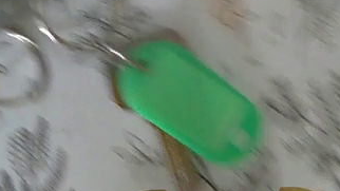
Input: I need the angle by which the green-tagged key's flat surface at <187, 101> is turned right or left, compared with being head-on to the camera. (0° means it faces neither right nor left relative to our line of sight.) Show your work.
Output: Normal (right, down, forward): (0.20, 0.13, -0.97)
Result: Right by 14 deg
